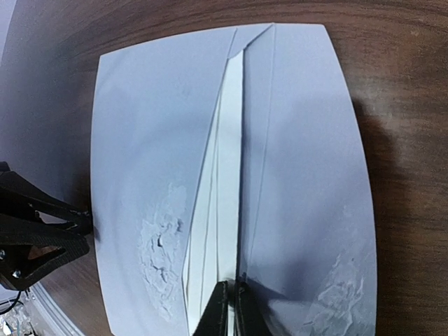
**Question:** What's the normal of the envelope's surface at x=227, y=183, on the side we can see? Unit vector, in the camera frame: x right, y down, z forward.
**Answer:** [-0.48, 0.06, -0.88]

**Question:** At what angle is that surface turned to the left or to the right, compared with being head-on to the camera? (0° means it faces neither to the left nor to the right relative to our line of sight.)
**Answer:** to the left by 28°

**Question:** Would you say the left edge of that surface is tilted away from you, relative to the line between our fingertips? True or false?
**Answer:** true

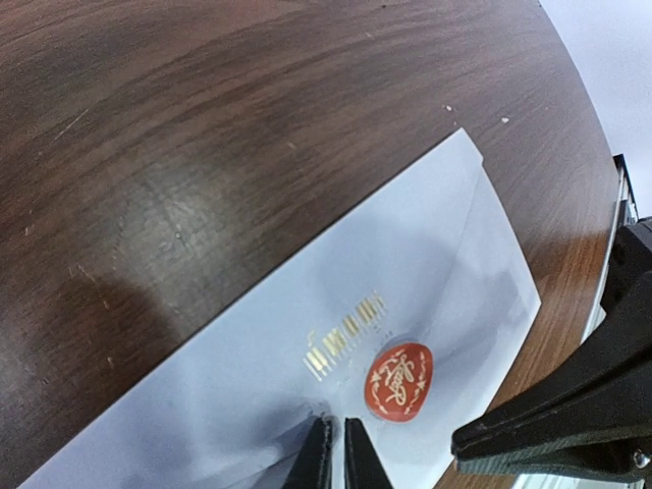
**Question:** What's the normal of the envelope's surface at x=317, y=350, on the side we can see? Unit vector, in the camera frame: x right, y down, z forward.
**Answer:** [0.49, -0.16, -0.85]

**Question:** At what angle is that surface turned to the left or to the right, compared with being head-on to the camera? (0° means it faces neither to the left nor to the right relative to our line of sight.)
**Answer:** to the right by 28°

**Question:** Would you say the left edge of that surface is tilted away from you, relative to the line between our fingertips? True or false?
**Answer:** false

